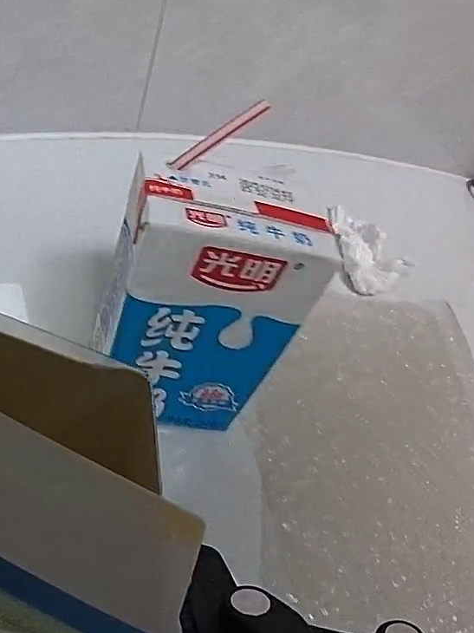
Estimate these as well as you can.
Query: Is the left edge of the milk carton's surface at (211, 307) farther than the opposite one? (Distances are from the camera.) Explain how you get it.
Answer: Normal (right, down, forward): [0.14, 0.76, -0.64]
Result: No.
